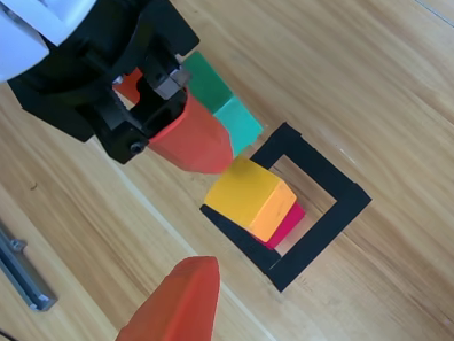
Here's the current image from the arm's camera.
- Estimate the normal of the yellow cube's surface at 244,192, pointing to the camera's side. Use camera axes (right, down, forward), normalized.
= [-0.39, -0.34, -0.86]
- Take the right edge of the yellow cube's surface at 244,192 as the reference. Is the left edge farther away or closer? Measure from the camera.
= Farther away.
